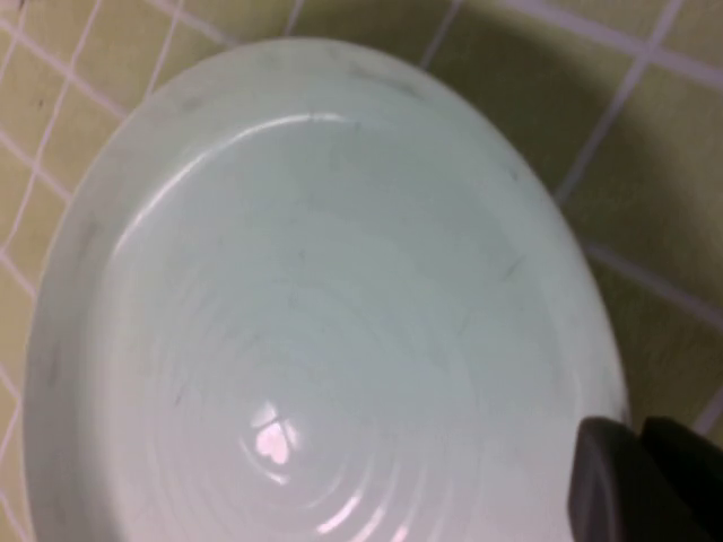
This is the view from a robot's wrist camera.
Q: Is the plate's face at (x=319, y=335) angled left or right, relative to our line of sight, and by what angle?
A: 35° left
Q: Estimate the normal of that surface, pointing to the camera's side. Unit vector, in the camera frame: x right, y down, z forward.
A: x=-0.52, y=-0.02, z=-0.85
